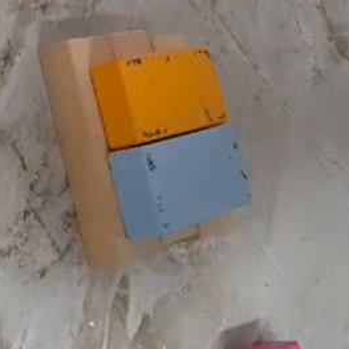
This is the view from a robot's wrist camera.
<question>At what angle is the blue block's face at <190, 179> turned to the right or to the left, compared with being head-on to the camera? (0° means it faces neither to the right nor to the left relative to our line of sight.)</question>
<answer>to the right by 56 degrees</answer>
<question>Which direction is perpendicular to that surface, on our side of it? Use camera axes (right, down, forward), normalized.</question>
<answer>(0.81, -0.16, -0.56)</answer>
